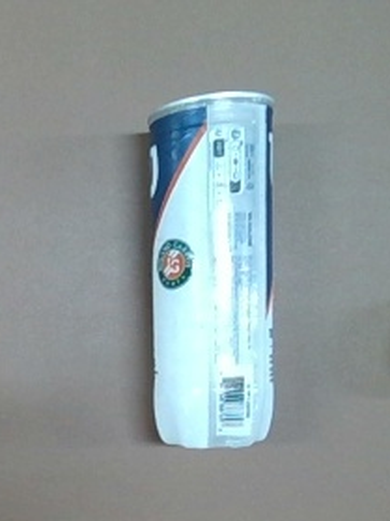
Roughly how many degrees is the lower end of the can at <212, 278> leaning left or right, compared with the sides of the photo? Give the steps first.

Ends: lower <215, 446>; upper <209, 94>
Result: Right by 1 degree.

